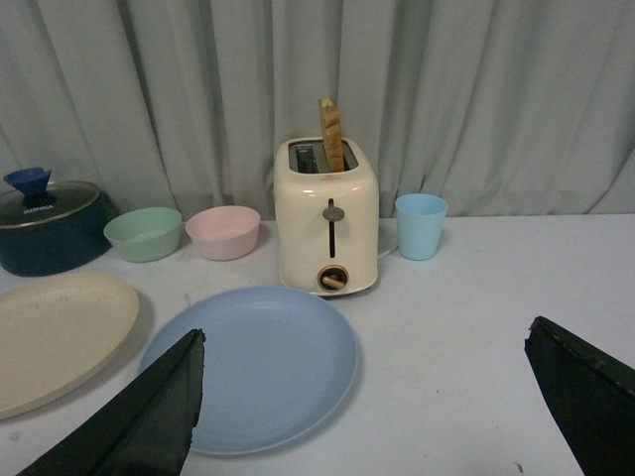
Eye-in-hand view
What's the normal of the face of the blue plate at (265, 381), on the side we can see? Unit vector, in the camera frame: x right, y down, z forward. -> (-0.04, -0.87, -0.50)
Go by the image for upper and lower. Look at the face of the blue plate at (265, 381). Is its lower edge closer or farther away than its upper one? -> closer
